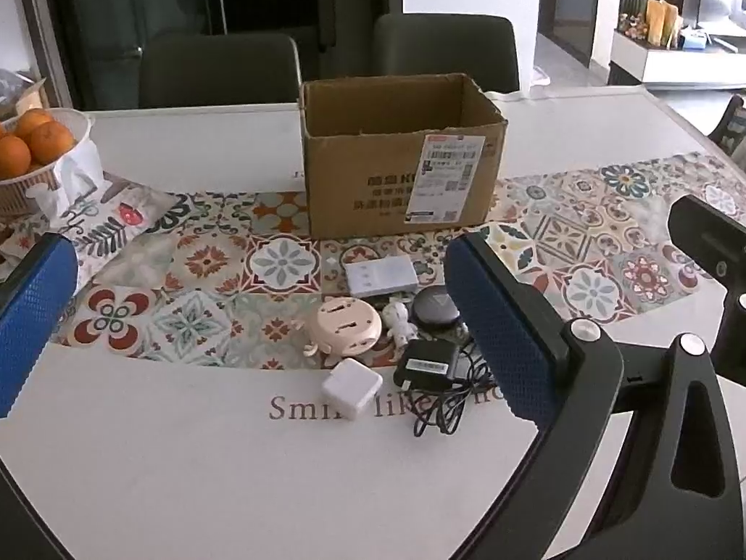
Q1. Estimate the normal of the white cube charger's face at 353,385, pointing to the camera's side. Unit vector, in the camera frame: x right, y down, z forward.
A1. [0.05, -0.64, -0.76]

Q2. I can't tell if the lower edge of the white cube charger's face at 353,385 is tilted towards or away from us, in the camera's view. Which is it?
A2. Towards us.

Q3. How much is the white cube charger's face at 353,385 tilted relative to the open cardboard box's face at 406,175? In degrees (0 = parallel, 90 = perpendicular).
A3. 89°.

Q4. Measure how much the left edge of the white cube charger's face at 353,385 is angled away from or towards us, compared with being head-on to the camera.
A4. Towards us by 2°.

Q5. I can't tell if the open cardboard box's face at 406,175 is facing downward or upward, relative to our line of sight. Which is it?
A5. Downward.

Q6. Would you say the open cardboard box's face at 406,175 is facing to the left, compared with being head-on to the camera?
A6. Nope.

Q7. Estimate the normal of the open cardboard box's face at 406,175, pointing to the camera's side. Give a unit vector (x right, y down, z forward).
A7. [0.15, 0.75, -0.64]

